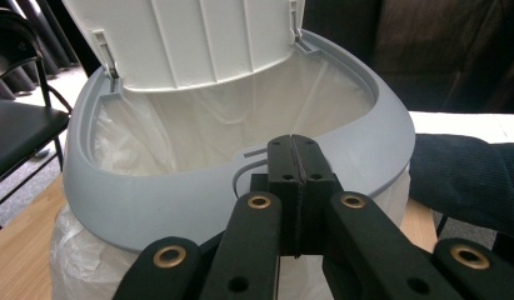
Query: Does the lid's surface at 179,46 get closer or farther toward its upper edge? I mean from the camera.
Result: Closer.
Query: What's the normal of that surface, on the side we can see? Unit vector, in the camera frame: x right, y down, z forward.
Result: x=0.34, y=0.50, z=-0.80
